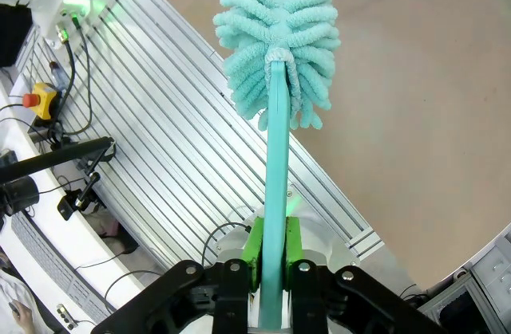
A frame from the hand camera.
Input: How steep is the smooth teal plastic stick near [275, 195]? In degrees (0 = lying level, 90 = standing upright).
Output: 22 degrees
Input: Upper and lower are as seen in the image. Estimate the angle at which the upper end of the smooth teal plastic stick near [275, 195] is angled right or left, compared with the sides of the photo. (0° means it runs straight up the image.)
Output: Right by 2 degrees
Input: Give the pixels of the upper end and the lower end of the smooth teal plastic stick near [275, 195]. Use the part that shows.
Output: [279, 61] and [268, 329]
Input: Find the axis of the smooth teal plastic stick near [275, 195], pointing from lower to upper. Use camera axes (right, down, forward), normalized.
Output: x=0.05, y=-0.99, z=0.09
